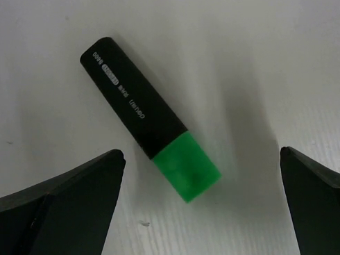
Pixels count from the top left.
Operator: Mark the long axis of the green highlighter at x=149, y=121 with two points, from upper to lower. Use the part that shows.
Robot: x=91, y=45 and x=204, y=191
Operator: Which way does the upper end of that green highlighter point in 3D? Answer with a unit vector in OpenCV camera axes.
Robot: [-0.61, -0.78, 0.13]
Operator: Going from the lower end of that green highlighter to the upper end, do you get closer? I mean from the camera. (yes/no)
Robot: no
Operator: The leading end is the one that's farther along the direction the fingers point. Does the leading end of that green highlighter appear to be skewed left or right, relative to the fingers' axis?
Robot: left
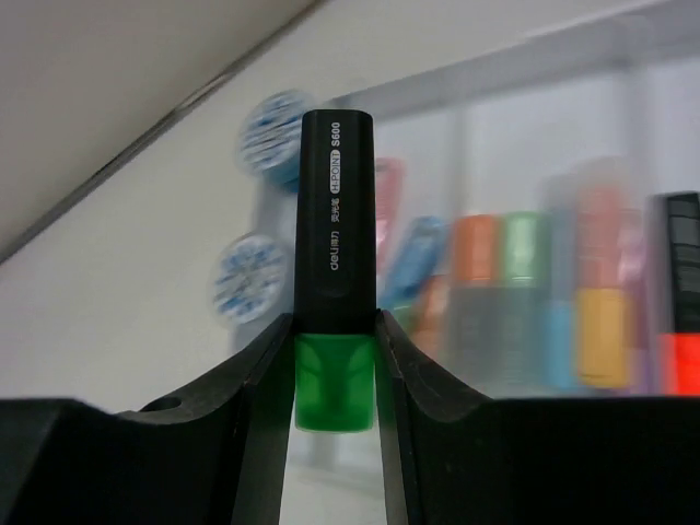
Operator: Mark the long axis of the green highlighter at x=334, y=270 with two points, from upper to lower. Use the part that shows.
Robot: x=337, y=109 and x=331, y=431
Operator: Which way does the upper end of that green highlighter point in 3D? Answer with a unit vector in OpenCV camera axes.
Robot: [0.01, -0.97, 0.25]
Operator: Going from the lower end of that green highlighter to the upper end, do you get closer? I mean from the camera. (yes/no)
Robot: no
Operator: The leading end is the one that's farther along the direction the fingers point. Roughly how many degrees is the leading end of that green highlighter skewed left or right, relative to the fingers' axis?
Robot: 1° right
